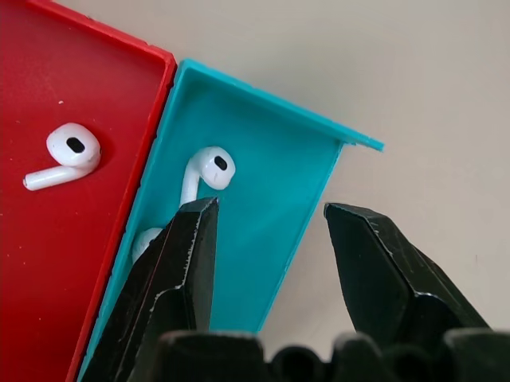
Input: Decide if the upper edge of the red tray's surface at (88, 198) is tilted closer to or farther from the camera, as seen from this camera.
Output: Closer
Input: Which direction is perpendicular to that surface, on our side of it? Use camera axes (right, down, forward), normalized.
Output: x=0.14, y=0.26, z=-0.96
